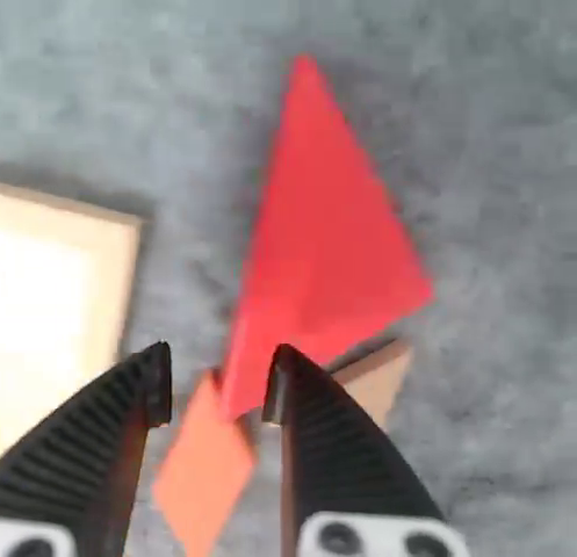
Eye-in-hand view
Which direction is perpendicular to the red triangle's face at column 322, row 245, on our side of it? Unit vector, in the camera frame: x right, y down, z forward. x=0.11, y=0.41, z=-0.91
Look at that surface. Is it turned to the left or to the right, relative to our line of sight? Right
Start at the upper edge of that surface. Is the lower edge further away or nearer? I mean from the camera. Further away
